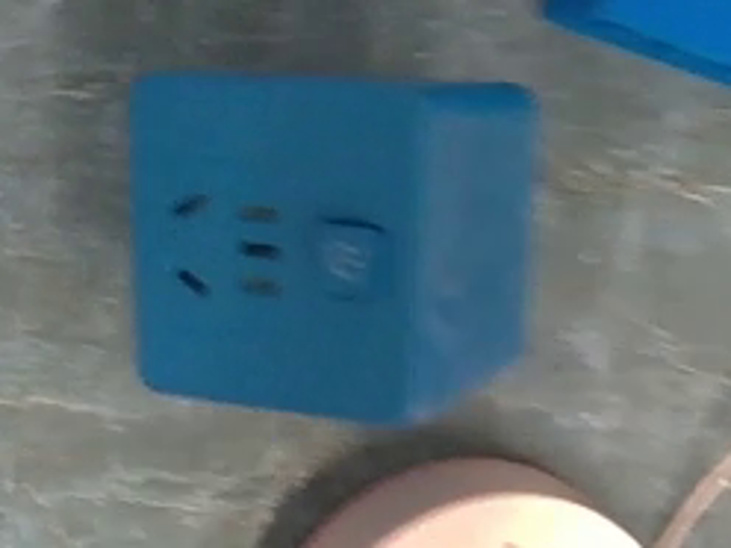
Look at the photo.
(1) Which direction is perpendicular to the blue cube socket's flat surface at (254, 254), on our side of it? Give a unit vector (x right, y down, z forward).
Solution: x=-0.43, y=0.13, z=-0.89
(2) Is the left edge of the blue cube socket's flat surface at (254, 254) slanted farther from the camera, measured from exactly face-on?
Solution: Yes.
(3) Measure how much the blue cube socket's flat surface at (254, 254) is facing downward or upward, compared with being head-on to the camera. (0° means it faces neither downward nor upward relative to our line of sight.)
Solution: Downward by 8 deg.
